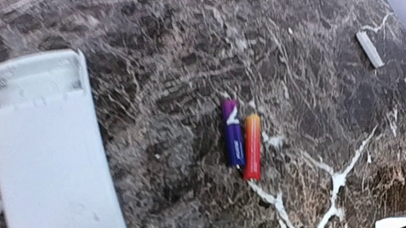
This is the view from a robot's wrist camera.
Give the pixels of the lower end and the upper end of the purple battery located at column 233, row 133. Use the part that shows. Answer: column 237, row 167 and column 228, row 99
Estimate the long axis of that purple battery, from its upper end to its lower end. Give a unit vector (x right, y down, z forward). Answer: (0.11, 0.92, -0.37)
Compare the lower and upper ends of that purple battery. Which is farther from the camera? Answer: Upper
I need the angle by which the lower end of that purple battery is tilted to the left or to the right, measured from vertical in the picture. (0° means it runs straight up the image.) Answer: 8 deg right
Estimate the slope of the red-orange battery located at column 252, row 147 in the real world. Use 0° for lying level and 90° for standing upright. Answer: 0 deg
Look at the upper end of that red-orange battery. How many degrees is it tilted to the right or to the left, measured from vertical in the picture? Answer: 0 deg
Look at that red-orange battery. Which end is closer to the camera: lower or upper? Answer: Lower
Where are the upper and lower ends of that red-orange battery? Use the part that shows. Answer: column 252, row 114 and column 252, row 180
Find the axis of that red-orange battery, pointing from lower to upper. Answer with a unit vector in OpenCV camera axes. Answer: (0.06, -0.89, 0.46)
